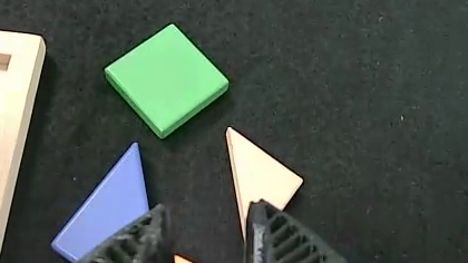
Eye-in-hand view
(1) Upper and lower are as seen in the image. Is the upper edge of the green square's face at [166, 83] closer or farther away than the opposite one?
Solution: farther away
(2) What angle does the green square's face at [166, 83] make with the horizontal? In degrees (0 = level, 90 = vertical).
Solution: 1 deg
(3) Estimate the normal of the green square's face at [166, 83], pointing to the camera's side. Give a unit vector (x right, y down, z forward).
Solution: x=0.12, y=-0.41, z=-0.90
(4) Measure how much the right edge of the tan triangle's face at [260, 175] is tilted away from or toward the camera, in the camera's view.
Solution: 11 deg away
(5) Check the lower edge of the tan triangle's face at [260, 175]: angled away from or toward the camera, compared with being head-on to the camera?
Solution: toward
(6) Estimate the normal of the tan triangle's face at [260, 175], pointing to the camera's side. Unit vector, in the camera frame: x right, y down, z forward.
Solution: x=0.13, y=-0.38, z=-0.92
